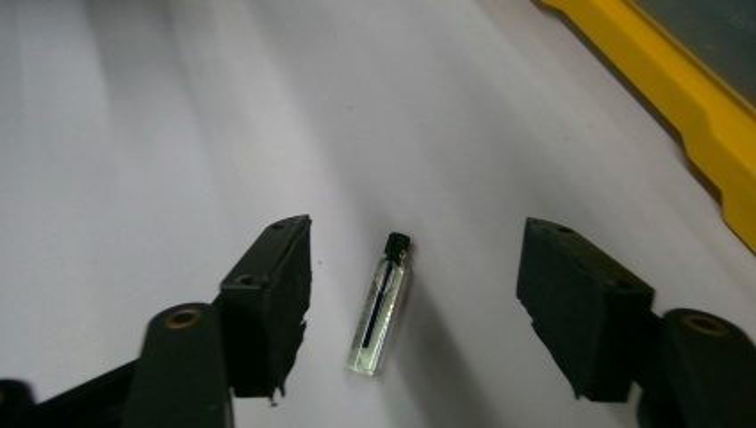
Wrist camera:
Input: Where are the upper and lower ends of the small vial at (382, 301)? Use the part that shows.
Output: (402, 234) and (361, 373)
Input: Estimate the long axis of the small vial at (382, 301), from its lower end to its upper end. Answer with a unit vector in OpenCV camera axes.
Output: x=0.29, y=-0.91, z=0.29
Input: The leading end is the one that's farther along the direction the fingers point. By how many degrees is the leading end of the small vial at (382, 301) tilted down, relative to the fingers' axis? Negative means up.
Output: -55
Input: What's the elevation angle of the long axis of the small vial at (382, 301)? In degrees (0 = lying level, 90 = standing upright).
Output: 2 degrees.
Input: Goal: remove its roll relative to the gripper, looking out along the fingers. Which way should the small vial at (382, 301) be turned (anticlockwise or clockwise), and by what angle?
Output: Turn it 21 degrees anticlockwise.
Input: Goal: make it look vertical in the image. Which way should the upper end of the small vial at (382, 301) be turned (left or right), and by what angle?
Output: Turn it 17 degrees left.
